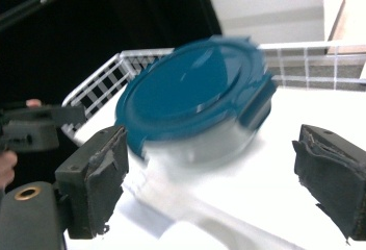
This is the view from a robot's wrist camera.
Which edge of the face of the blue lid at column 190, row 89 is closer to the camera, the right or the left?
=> Right
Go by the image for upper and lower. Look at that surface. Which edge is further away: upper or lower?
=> Upper
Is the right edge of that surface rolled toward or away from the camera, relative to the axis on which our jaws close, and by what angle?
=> Toward by 22 degrees
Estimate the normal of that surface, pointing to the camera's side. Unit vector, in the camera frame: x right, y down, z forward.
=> x=-0.38, y=-0.67, z=-0.63
